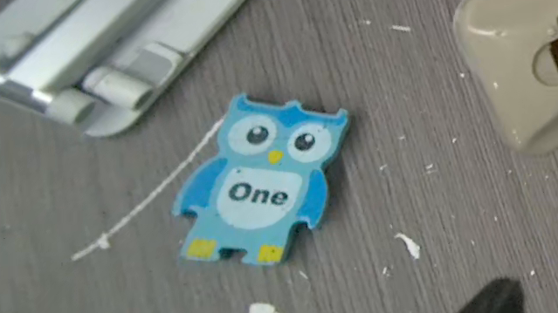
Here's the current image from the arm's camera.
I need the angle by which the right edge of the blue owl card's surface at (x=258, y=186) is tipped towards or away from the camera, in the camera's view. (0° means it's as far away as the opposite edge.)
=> Towards the camera by 8°
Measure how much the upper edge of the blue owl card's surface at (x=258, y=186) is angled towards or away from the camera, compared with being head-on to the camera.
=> Away from the camera by 7°
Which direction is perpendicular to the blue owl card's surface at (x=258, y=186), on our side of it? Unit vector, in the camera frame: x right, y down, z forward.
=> [-0.12, -0.16, -0.98]
